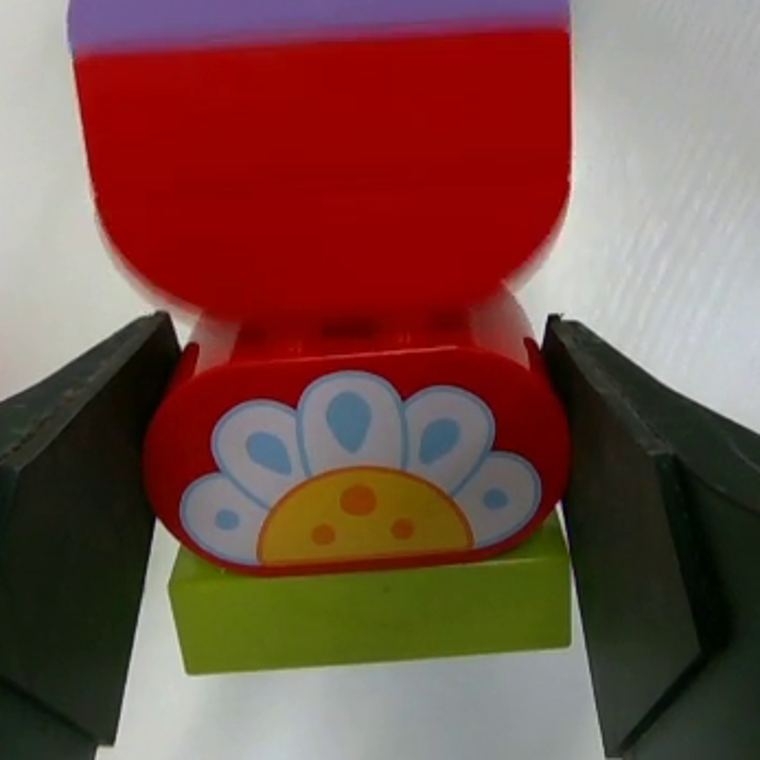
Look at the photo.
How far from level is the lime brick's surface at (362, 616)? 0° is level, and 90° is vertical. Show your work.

Normal (right, down, forward): x=-0.01, y=0.41, z=-0.91
Up: x=-0.10, y=0.04, z=-0.99
Result: 23 degrees

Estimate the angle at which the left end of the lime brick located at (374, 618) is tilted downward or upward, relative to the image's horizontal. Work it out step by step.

Ends: left (168, 633); right (575, 603)
Result: Down by 4 degrees

